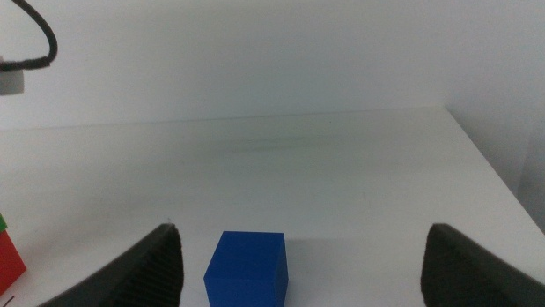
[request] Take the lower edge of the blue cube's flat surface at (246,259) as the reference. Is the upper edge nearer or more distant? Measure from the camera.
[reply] more distant
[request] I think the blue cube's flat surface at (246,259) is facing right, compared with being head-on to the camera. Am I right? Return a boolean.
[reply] false
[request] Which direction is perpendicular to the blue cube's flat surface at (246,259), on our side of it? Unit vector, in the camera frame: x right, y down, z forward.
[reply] (-0.09, -0.87, -0.49)
